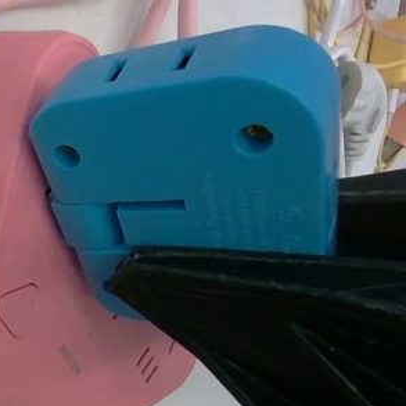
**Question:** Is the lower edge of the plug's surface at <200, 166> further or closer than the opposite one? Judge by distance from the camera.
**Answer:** Further.

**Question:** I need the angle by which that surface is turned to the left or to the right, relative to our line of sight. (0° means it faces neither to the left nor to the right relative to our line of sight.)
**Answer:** To the left by 18 degrees.

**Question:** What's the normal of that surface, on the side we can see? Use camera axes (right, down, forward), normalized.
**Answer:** (-0.24, 0.64, -0.72)

